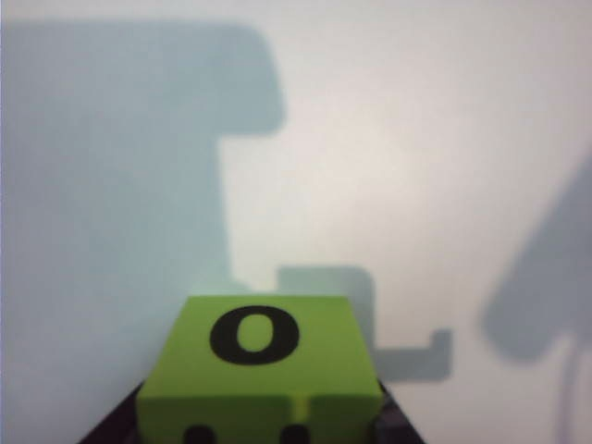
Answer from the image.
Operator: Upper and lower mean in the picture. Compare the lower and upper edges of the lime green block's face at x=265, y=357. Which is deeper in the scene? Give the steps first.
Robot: Normal (right, down, forward): [0.03, -0.98, -0.21]
Result: Upper
